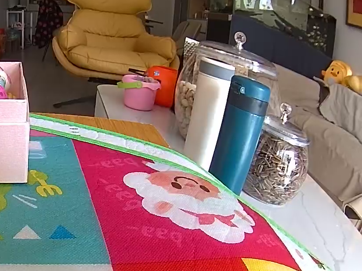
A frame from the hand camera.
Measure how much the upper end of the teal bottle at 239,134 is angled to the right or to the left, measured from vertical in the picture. 15° right
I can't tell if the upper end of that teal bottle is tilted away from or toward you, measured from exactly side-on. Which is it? Toward
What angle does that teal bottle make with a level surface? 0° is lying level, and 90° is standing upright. 89°
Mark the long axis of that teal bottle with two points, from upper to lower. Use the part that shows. 252,79 and 222,188
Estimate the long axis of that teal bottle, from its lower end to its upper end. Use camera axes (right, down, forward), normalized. (0.24, -0.93, -0.29)
